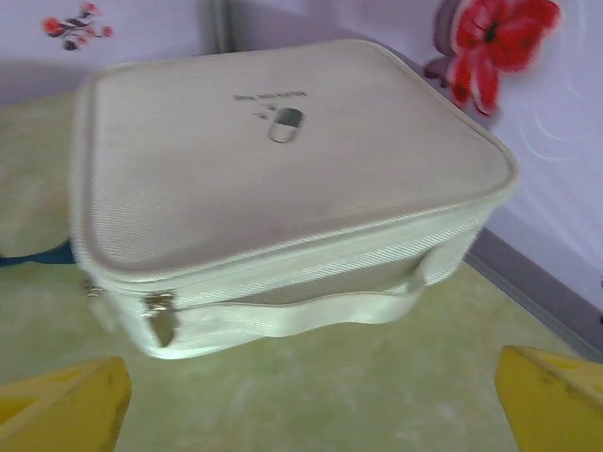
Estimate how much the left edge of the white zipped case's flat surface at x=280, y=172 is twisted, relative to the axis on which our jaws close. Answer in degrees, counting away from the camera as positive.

-5

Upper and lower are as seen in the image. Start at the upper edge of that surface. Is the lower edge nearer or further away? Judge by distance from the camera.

Nearer

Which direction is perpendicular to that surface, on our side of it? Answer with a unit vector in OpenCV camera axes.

x=0.05, y=-0.66, z=-0.75

